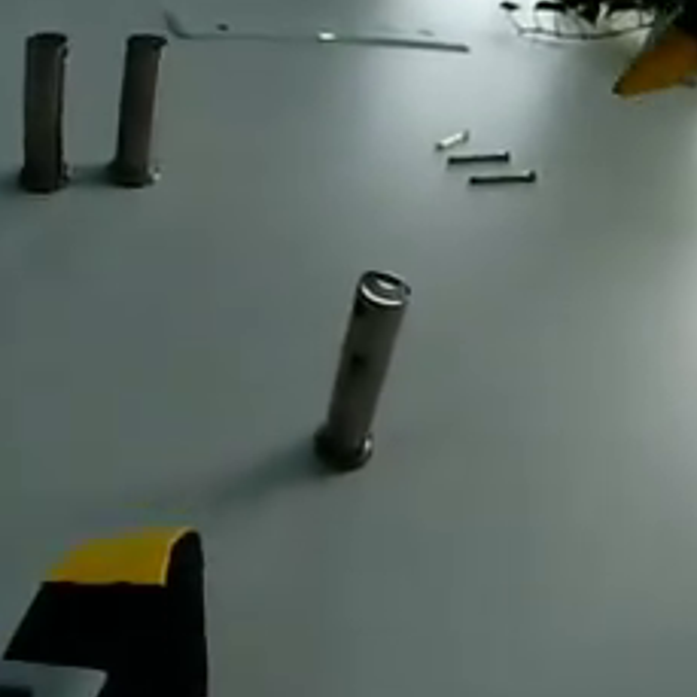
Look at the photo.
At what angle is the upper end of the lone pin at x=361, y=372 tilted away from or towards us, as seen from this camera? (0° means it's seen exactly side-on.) Towards by 46 degrees
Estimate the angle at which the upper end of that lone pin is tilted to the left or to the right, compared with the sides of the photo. Right by 14 degrees
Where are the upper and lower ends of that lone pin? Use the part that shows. x=388, y=273 and x=338, y=470
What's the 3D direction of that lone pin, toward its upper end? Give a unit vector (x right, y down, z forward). [0.17, -0.71, -0.68]
